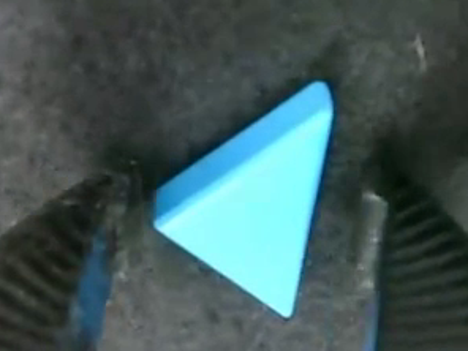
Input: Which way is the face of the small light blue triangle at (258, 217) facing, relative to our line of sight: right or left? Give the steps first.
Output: Normal (right, down, forward): x=0.13, y=0.69, z=-0.71
Result: Right
